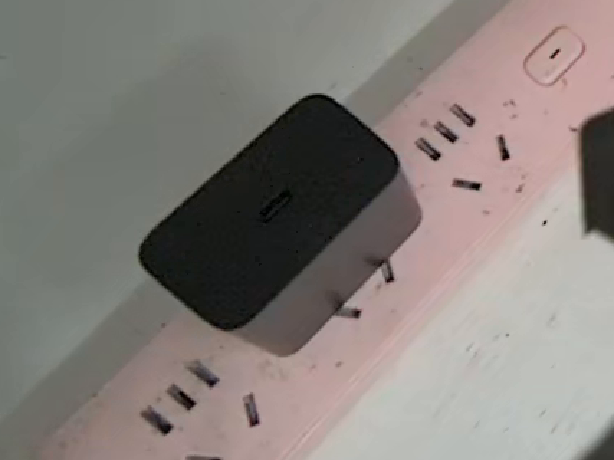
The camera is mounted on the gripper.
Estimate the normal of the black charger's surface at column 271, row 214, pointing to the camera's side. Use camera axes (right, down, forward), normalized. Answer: (-0.19, -0.21, -0.96)
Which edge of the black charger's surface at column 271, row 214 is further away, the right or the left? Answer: left
